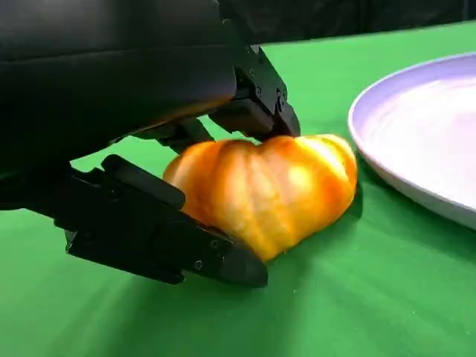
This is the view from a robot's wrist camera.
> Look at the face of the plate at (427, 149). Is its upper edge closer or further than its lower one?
further
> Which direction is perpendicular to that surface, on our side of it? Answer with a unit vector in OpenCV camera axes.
[-0.21, -0.80, -0.56]
